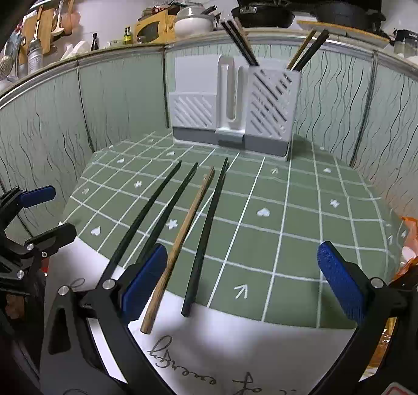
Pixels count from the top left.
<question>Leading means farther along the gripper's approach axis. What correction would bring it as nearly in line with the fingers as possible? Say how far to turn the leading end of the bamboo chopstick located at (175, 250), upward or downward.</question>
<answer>Turn it downward by 26°</answer>
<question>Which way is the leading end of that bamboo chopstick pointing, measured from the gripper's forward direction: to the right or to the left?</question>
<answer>To the right</answer>
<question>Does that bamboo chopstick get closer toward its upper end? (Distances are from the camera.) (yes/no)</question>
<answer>No</answer>
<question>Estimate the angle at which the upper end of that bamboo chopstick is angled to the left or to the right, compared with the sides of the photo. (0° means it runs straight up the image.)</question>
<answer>To the right by 22°</answer>
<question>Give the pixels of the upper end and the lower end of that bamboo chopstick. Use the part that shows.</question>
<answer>(213, 167) and (144, 333)</answer>
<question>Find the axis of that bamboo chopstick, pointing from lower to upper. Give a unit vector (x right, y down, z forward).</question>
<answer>[0.27, -0.65, 0.71]</answer>
